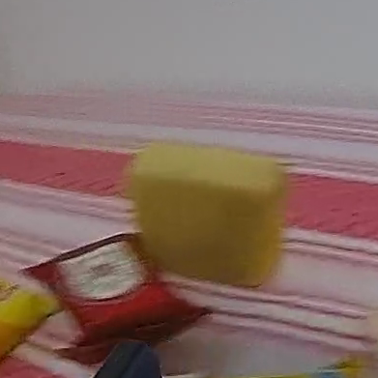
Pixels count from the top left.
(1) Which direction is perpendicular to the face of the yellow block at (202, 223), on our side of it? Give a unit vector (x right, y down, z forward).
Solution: (-0.38, 0.44, -0.81)
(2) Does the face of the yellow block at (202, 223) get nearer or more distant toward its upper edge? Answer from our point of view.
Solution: Nearer
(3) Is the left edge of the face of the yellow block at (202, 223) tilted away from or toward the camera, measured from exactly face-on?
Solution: Away
